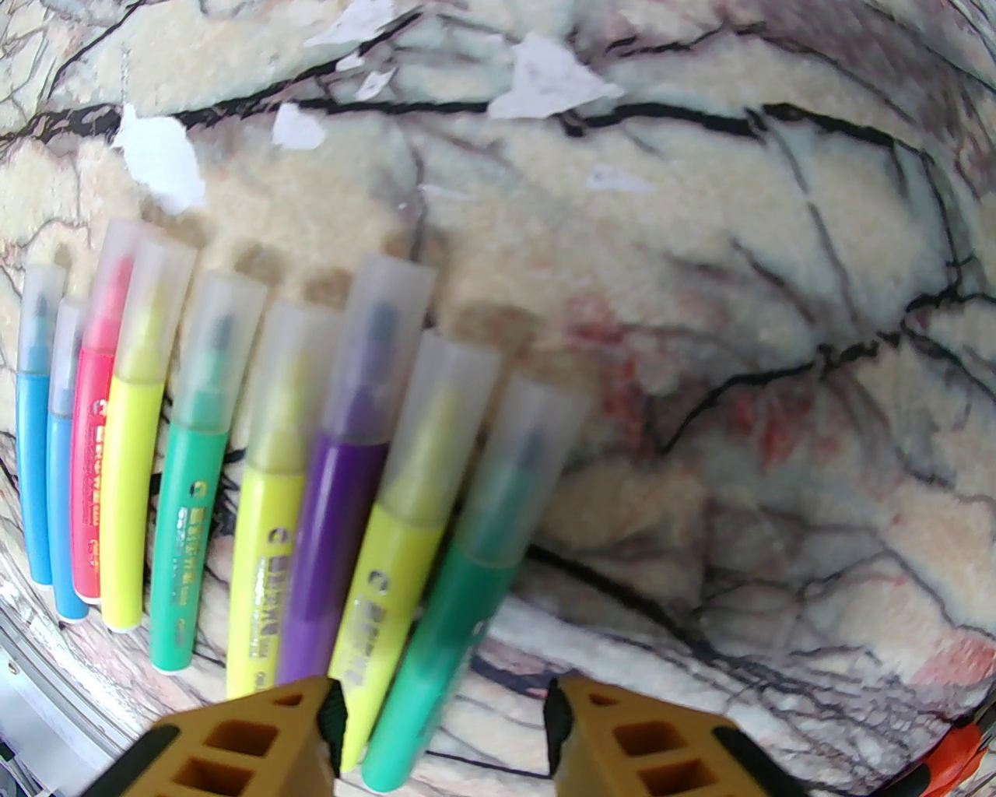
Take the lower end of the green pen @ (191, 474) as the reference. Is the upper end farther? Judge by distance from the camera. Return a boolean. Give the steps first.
Ends: upper (241, 275); lower (169, 674)
Axis, lower to upper (right, down, forward): x=0.39, y=-0.90, z=-0.21
Result: false
